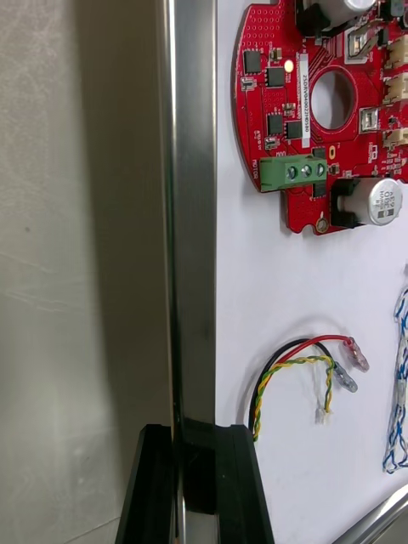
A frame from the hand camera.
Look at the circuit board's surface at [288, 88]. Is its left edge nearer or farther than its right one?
Nearer.
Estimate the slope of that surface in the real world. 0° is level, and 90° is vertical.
9 degrees.
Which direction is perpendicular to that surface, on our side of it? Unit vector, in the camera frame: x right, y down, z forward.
(0.39, 0.30, -0.87)
